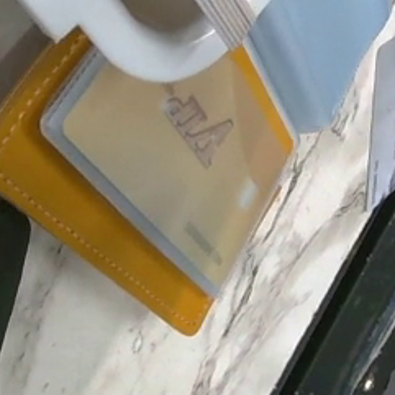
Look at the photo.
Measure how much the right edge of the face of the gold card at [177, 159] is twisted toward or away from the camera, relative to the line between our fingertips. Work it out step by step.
Normal (right, down, forward): (0.77, 0.24, -0.60)
Line between the fingertips: (1.00, 0.00, -0.06)
Result: away by 53 deg
